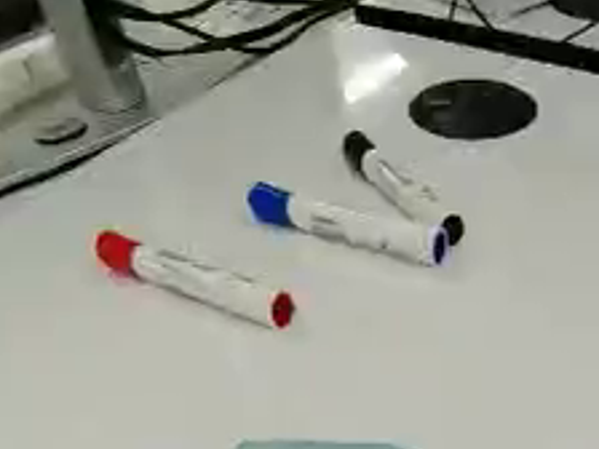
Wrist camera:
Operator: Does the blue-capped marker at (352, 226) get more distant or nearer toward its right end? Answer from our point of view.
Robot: Nearer
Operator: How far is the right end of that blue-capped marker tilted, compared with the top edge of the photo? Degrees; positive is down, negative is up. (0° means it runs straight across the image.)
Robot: 14
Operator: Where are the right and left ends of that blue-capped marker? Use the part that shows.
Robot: (448, 250) and (249, 201)
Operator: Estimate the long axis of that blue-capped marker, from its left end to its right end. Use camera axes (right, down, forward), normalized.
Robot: x=0.80, y=0.12, z=-0.59
